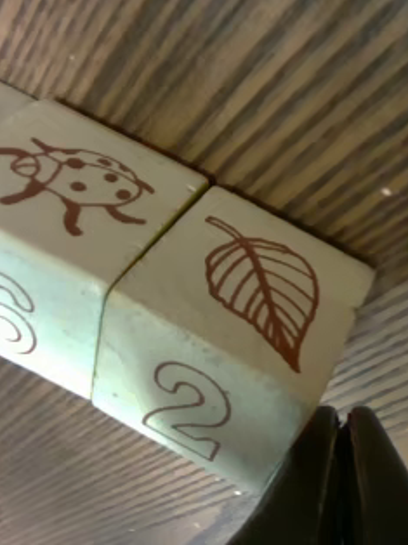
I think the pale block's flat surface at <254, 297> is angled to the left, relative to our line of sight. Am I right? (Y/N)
N

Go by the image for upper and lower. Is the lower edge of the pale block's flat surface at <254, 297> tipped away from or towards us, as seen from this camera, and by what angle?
towards us by 33 degrees

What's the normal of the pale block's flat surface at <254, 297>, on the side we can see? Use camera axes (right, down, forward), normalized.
[0.16, -0.57, -0.81]

